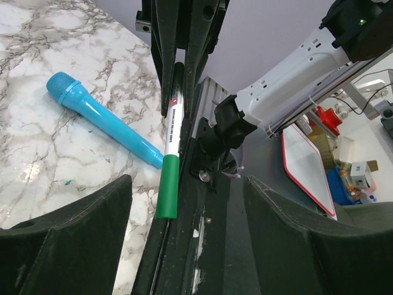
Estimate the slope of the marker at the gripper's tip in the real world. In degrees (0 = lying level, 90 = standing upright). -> 4 degrees.
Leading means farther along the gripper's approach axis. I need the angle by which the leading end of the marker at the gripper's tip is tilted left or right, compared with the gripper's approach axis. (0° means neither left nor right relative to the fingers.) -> 1 degree right.
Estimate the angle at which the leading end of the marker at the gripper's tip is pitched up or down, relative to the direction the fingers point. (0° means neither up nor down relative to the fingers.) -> 5 degrees up.
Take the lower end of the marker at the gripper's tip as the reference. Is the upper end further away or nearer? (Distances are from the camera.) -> Further away.
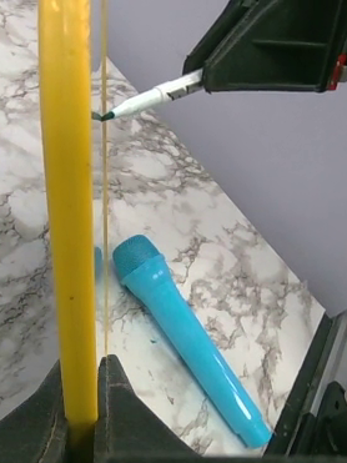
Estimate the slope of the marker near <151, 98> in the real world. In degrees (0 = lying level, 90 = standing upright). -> 30 degrees.
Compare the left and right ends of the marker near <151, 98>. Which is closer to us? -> Left.
